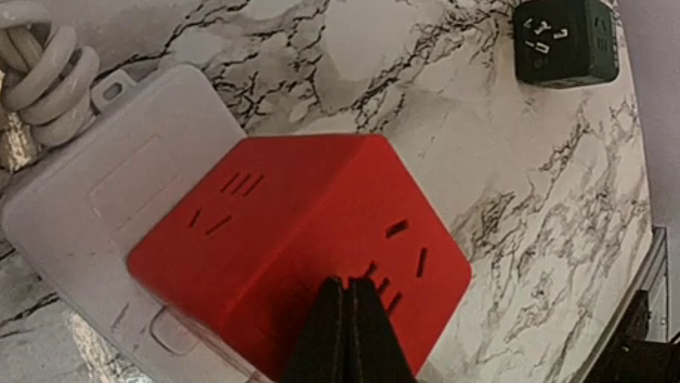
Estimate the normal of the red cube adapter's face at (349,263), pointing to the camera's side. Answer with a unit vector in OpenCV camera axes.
x=0.64, y=0.04, z=-0.77
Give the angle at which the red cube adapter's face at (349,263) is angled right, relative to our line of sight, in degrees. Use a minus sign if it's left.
41
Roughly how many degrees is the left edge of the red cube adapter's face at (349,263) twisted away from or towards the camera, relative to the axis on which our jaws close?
Towards by 41°
